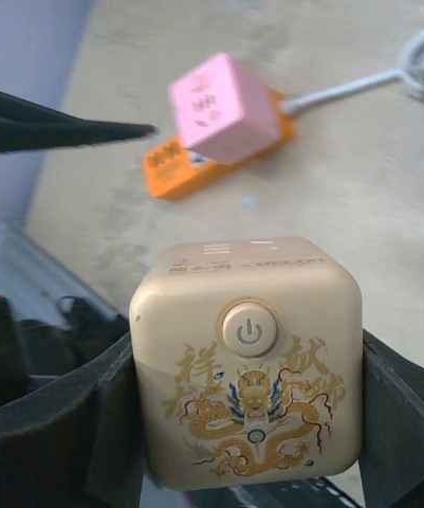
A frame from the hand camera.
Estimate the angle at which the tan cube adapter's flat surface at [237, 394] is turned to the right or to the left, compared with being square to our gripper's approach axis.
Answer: 4 degrees right
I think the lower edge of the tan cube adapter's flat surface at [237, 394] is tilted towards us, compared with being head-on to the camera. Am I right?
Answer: no
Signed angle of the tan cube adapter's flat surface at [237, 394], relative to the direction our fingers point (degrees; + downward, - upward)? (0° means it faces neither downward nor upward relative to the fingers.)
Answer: -38
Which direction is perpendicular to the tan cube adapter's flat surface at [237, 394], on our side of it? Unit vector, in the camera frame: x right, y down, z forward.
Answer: x=-0.04, y=0.14, z=-0.99
